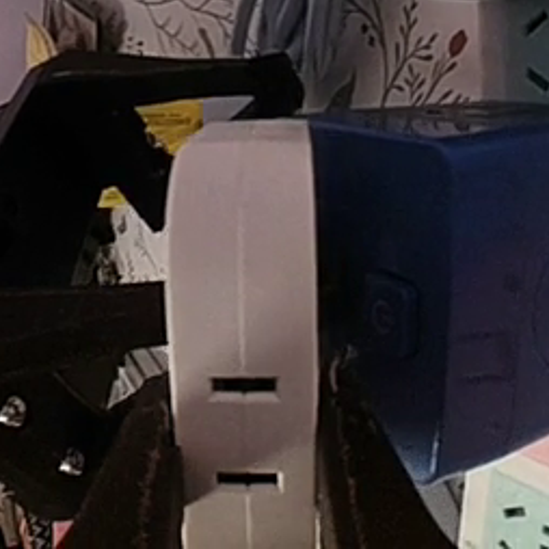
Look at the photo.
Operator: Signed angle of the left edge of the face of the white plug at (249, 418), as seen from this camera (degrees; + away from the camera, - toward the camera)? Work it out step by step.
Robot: Normal (right, down, forward): [0.01, 0.24, -0.97]
Result: 2
